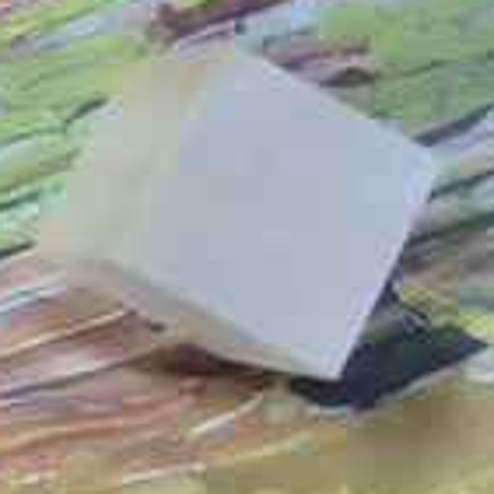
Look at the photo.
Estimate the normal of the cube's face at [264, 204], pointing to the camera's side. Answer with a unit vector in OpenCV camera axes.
(0.43, 0.02, -0.90)
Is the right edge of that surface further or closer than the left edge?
Further.
